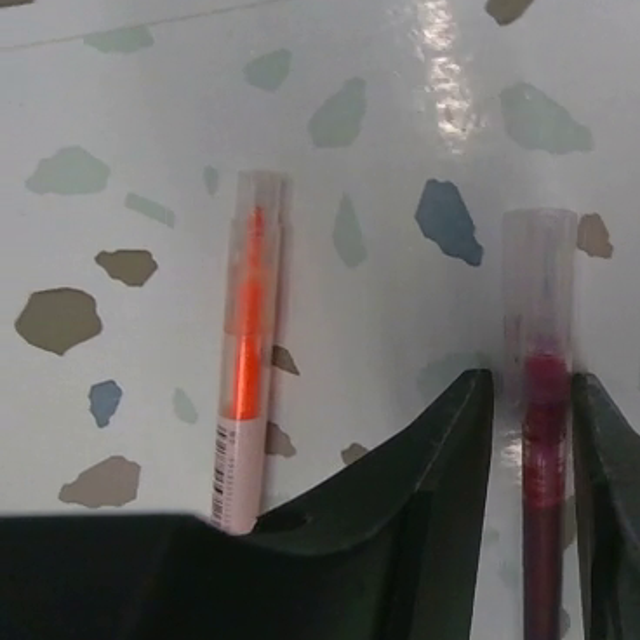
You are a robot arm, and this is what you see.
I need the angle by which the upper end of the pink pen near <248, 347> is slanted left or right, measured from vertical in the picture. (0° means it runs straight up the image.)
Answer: 5 degrees right
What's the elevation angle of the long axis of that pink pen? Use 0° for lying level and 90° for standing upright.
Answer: 2 degrees
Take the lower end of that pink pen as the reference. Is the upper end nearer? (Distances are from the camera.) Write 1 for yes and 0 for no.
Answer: 1
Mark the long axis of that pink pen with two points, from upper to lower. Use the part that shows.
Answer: <263, 171> and <233, 533>
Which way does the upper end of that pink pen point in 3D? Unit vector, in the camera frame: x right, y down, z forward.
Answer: x=0.09, y=-0.94, z=-0.34
